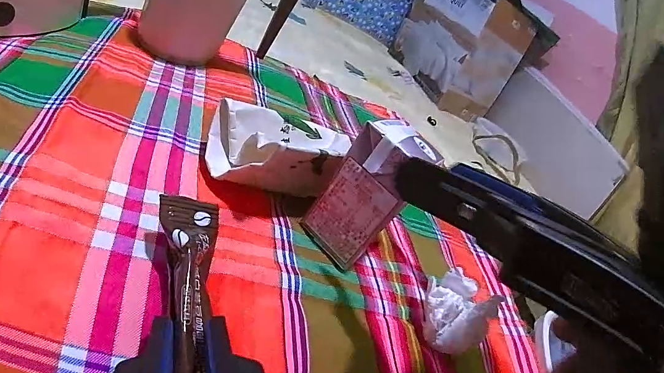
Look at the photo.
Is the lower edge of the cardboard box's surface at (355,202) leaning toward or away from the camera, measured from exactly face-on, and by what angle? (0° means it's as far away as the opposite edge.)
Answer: Away by 18 degrees.
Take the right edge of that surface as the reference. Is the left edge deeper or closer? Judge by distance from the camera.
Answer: Deeper.
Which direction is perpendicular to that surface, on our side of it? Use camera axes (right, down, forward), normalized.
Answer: x=-0.39, y=0.26, z=-0.88
